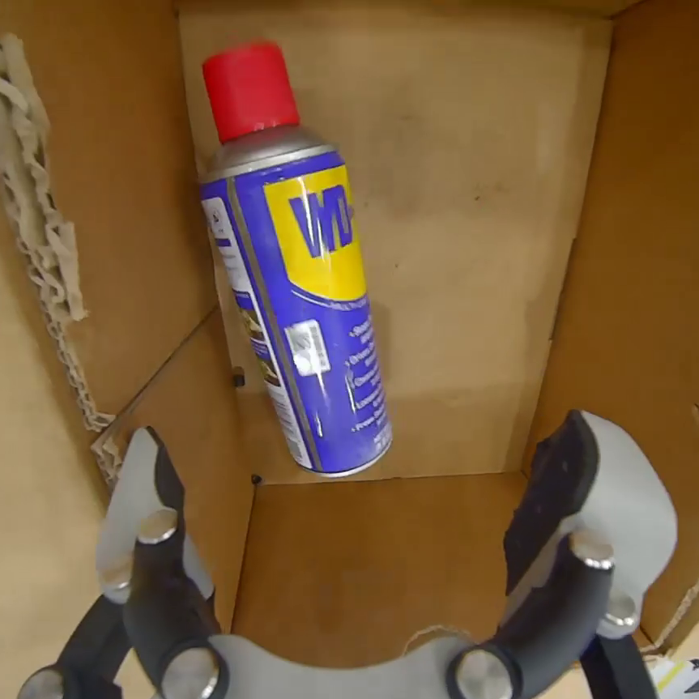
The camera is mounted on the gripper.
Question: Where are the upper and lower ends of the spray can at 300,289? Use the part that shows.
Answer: 241,46 and 345,475

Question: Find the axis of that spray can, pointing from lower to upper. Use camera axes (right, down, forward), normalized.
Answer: [-0.18, -0.92, -0.34]

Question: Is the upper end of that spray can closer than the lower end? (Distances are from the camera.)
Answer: yes

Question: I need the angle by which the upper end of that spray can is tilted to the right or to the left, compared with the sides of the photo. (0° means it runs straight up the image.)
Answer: left by 14°

